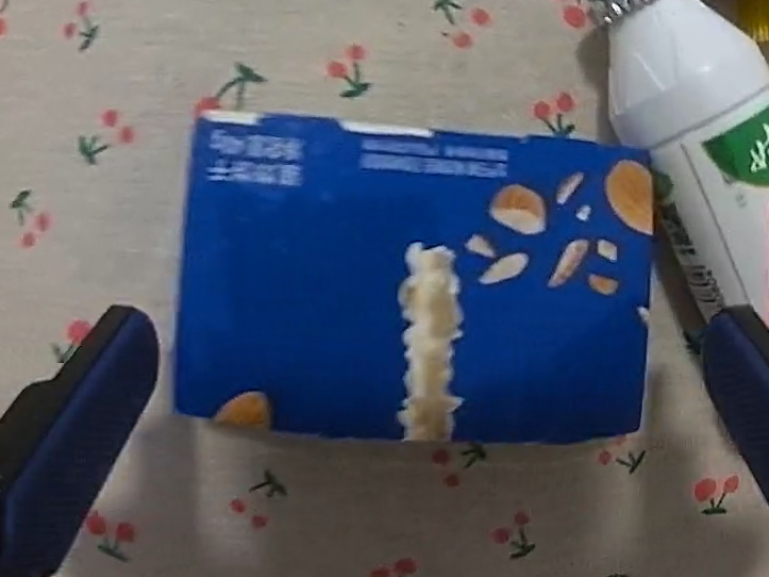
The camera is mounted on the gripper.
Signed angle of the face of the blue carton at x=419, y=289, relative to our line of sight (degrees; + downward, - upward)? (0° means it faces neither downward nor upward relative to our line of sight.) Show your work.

Normal (right, down, forward): [0.08, 0.06, -1.00]
Result: 3

